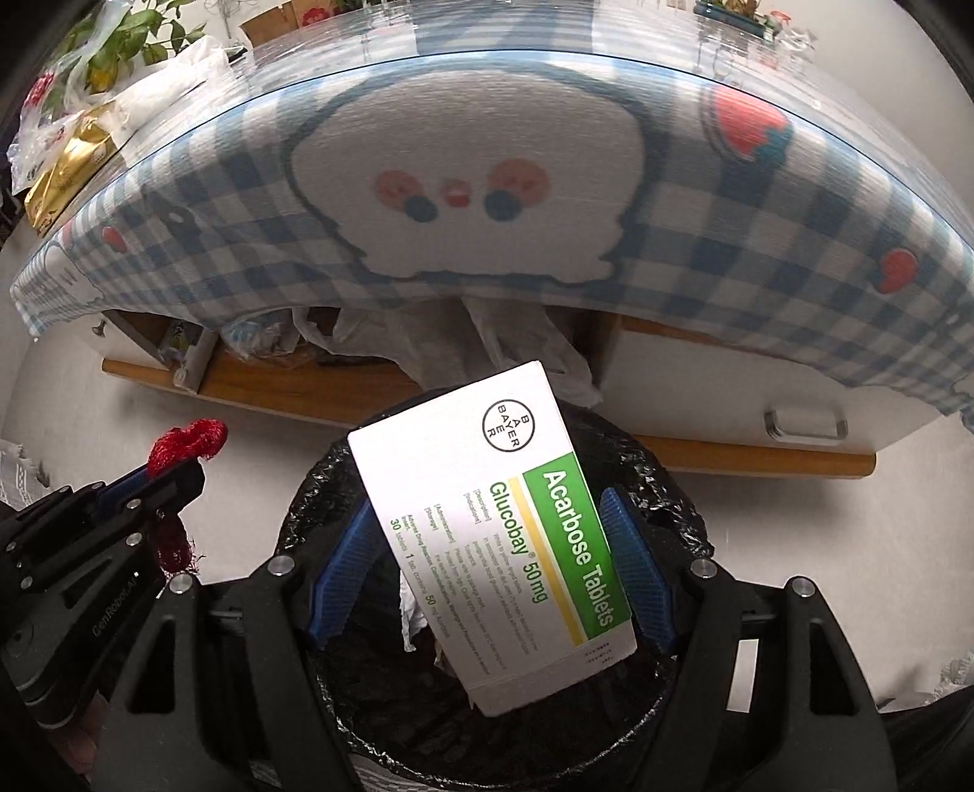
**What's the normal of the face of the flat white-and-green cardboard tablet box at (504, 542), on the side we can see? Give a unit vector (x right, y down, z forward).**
[0.09, -0.18, -0.98]

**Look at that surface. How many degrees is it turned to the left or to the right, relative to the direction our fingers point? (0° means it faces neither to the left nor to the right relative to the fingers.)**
Right by 7 degrees

